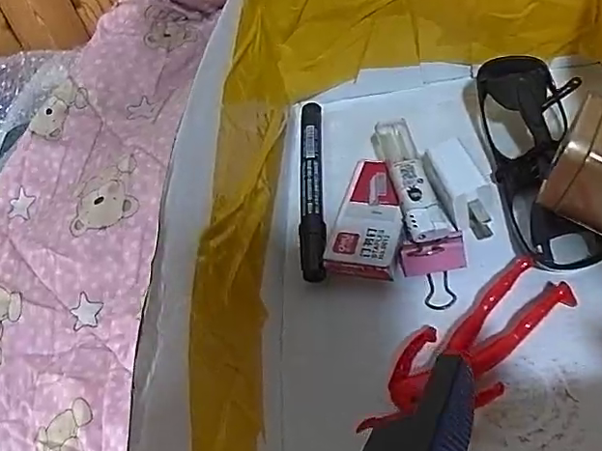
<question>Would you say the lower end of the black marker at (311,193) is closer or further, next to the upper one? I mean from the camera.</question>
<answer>Closer.</answer>
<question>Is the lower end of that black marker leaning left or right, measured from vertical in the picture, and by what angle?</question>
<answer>1 degree right.</answer>
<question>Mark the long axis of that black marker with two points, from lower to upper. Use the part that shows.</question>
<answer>(314,282) and (311,103)</answer>
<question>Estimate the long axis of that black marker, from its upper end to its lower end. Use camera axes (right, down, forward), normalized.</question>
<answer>(0.01, 0.77, -0.64)</answer>
